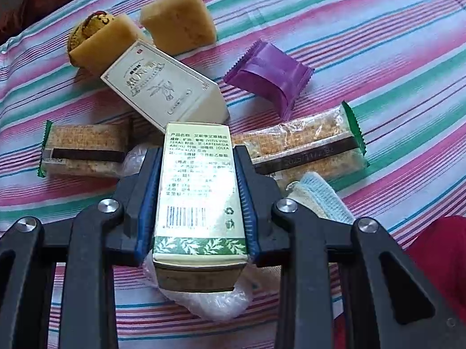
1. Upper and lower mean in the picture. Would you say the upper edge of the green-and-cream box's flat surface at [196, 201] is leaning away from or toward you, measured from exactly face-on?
Away.
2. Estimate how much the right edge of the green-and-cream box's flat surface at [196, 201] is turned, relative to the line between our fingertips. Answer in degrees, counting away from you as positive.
3
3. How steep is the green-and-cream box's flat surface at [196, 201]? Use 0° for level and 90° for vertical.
31 degrees.
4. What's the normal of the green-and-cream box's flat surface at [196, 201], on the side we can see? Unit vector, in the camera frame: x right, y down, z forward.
x=0.14, y=-0.63, z=-0.76
